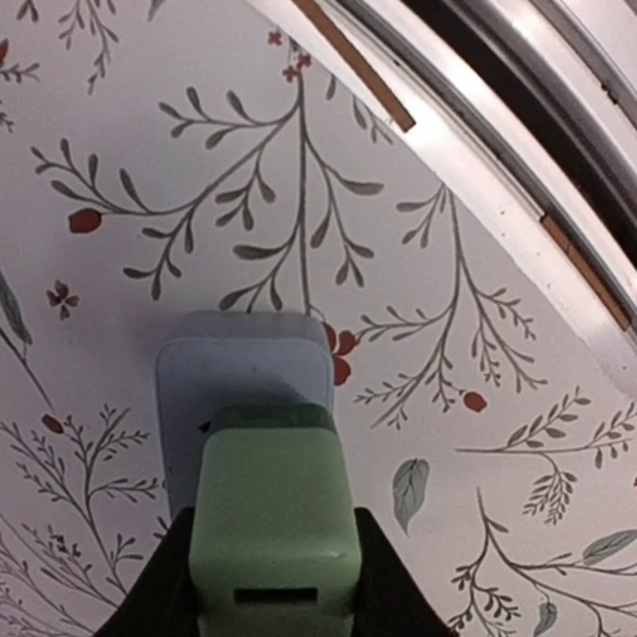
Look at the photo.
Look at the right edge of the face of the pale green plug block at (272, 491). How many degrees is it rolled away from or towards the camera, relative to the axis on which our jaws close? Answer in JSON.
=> {"direction": "towards", "degrees": 2}
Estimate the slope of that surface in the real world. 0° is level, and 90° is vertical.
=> 85 degrees
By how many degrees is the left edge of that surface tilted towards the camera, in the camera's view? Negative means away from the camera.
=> -4
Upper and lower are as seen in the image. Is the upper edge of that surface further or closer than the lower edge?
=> Further
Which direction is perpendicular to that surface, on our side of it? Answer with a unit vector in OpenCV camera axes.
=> x=-0.01, y=-0.93, z=-0.38
